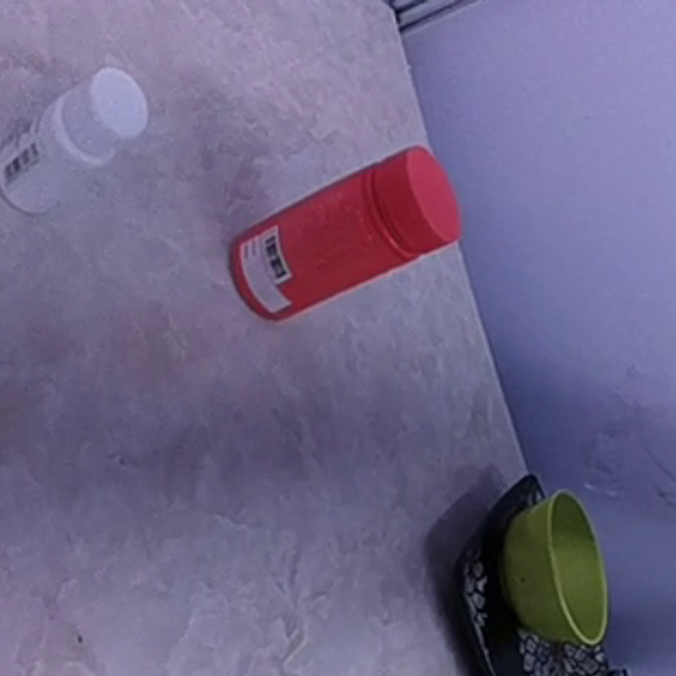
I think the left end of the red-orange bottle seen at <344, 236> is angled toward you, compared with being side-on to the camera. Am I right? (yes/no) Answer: No.
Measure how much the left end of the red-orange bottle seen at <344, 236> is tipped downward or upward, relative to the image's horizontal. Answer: 27° down.
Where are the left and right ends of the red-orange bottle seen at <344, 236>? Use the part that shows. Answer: <239, 293> and <451, 185>
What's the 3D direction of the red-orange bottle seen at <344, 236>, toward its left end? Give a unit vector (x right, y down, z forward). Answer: [-0.79, 0.36, 0.49]
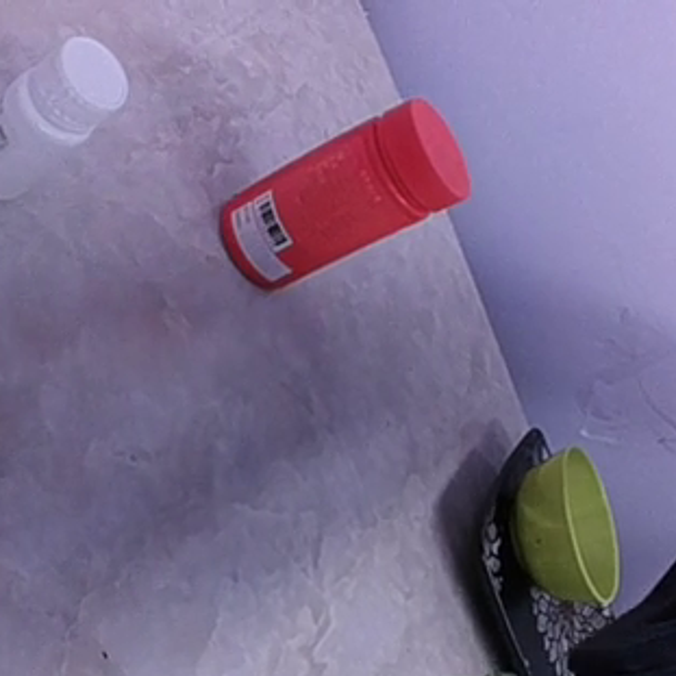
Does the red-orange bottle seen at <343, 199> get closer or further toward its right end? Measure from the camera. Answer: Closer.
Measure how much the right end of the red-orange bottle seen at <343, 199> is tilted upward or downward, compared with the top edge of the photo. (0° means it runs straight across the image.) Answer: 29° up.
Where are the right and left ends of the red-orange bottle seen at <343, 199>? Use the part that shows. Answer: <456, 140> and <233, 262>
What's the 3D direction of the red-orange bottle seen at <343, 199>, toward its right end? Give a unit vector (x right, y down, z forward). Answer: [0.79, -0.38, -0.48]
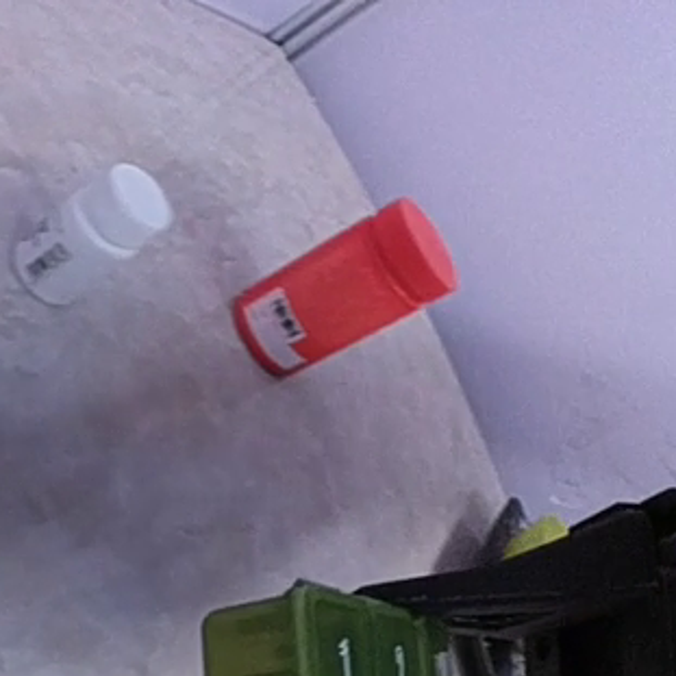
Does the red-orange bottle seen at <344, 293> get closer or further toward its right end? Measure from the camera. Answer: Closer.
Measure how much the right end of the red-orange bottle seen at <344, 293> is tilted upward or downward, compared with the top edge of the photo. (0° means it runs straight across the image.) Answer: 29° up.
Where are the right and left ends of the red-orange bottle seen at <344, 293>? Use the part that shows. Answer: <441, 239> and <247, 348>
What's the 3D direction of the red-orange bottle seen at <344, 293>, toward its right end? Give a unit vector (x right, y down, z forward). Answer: [0.81, -0.43, -0.40]
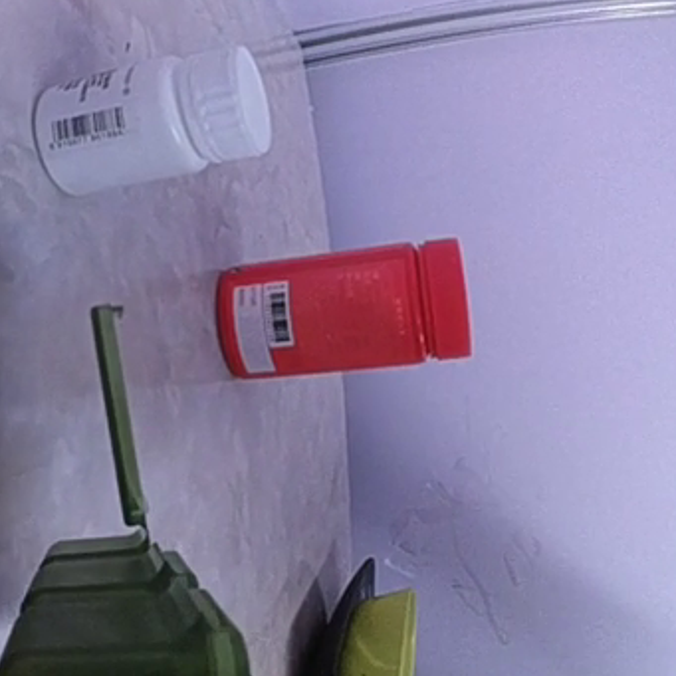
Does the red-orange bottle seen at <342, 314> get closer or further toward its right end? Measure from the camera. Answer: Closer.
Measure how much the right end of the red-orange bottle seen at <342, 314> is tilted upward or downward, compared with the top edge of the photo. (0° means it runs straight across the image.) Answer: 7° up.
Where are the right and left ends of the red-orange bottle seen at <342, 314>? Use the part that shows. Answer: <467, 298> and <218, 330>
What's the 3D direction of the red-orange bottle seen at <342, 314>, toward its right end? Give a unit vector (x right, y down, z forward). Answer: [0.98, -0.12, -0.16]
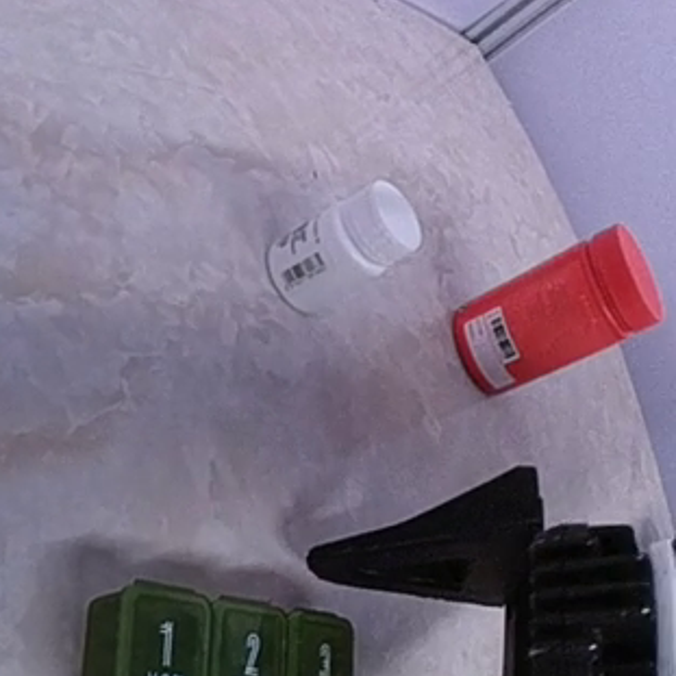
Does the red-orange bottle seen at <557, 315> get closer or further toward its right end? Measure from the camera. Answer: Closer.
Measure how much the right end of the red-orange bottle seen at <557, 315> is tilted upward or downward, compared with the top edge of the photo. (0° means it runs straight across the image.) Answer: 27° up.
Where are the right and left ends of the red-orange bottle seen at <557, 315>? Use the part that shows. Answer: <649, 267> and <463, 361>
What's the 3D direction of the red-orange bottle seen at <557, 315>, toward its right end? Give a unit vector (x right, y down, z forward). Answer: [0.73, -0.40, -0.56]
